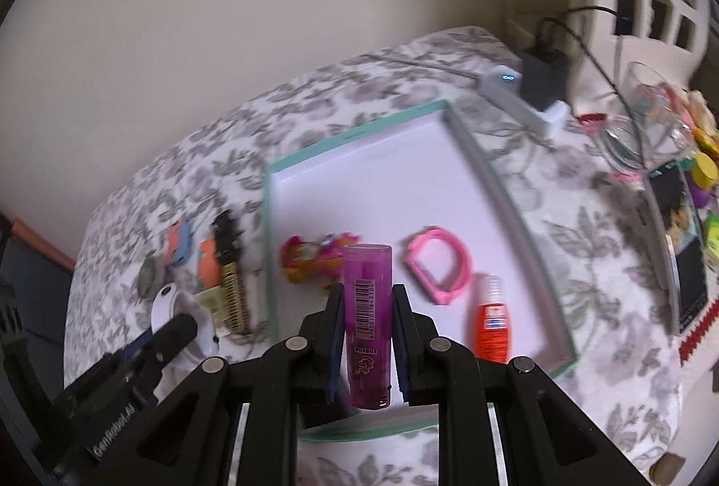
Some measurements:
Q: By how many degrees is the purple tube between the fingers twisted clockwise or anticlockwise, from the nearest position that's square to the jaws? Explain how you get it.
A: Ends: upper (368,244); lower (369,409)
Axis, lower to upper (right, down, forward): x=-0.01, y=-0.99, z=-0.12
Fingers: x=0.01, y=-0.34, z=0.94
Result: 1 degree anticlockwise
